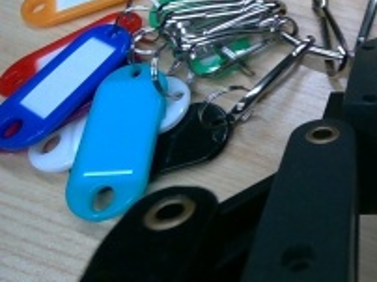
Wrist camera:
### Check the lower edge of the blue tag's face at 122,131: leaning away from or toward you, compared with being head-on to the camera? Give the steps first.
Normal (right, down, forward): (-0.39, -0.33, -0.86)
Result: toward me

